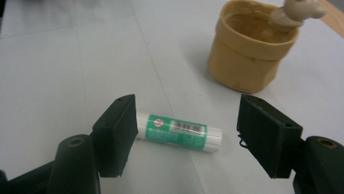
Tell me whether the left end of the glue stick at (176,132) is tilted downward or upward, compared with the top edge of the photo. up
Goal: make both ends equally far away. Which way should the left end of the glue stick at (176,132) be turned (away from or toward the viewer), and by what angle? turn it 1 deg toward the viewer
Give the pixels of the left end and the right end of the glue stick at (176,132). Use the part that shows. (134,124) and (220,141)
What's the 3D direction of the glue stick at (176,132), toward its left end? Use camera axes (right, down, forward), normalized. x=-0.98, y=-0.19, z=0.08
